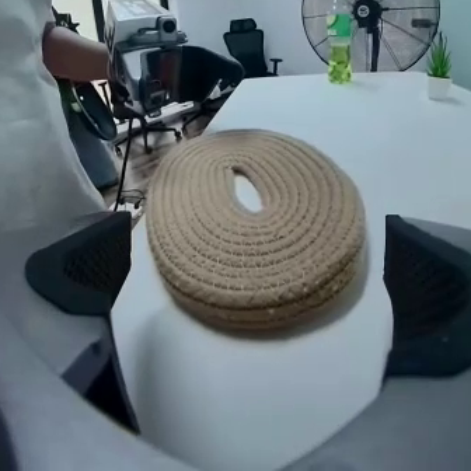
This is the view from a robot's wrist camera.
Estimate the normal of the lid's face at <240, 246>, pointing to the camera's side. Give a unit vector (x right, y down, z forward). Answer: (-0.17, -0.61, -0.77)
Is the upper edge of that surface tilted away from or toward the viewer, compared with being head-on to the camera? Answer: Away from the viewer
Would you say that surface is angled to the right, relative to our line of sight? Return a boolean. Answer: False
